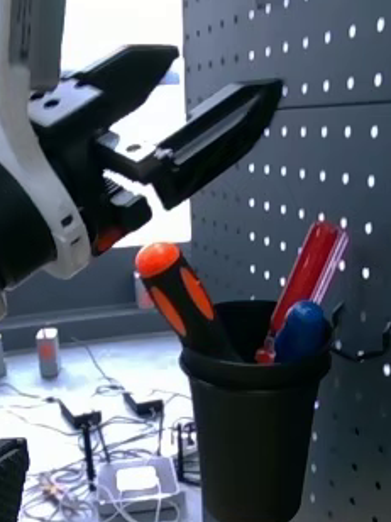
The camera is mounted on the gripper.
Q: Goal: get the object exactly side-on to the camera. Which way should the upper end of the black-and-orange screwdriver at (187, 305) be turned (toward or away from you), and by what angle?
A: turn it away from me by 28 deg
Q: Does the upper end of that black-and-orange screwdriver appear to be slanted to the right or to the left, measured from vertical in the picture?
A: to the left
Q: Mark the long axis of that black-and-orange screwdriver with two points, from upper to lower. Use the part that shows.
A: (148, 244) and (225, 364)
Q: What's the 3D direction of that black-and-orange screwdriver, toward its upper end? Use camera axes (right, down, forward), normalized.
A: x=-0.47, y=-0.77, z=-0.42
